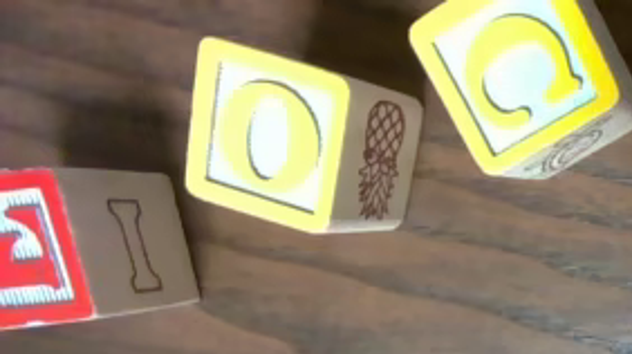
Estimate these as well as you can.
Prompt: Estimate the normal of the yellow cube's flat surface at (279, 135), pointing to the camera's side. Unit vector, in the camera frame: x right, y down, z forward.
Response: (-0.54, -0.01, -0.84)

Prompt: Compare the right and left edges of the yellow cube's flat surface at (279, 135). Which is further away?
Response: Left.

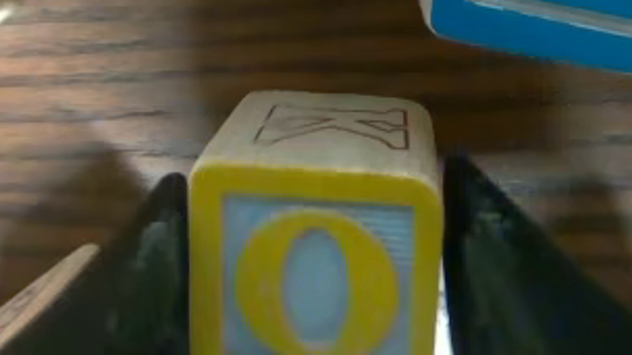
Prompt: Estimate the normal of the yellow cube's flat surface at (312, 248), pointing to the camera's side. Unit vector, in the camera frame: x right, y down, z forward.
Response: (-0.07, 0.36, -0.93)

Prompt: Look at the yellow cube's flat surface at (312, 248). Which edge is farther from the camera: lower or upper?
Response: Lower.

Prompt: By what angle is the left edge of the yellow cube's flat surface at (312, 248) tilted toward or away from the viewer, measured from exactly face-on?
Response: Away by 5°.

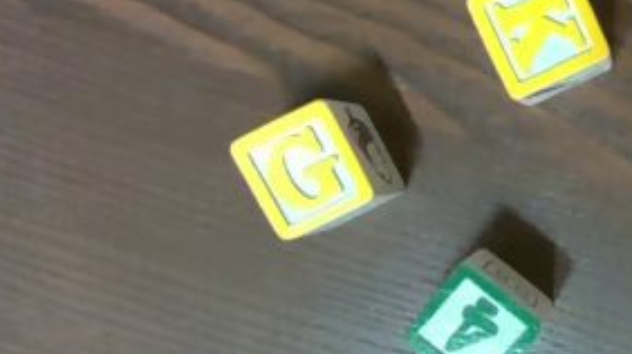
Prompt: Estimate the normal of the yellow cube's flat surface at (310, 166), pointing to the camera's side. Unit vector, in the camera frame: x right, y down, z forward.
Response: (-0.38, 0.05, -0.92)

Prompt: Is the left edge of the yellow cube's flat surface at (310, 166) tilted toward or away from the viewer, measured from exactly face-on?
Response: Away.

